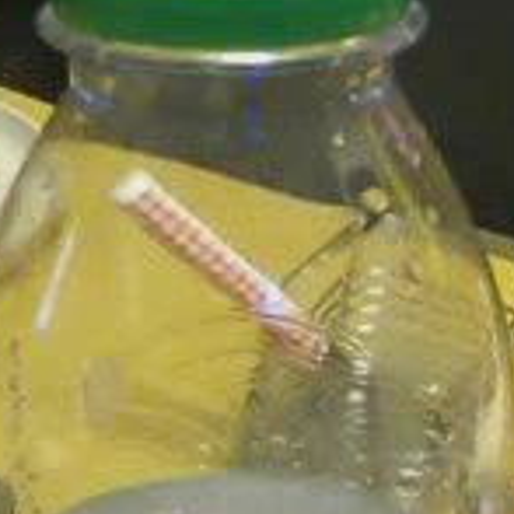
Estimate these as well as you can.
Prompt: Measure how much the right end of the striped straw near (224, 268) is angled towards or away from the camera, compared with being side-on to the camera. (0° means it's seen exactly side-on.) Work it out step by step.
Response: Ends: right (328, 356); left (121, 178)
Axis, left to right (right, down, forward): x=0.71, y=0.70, z=0.09
Result: 5 degrees away from the camera

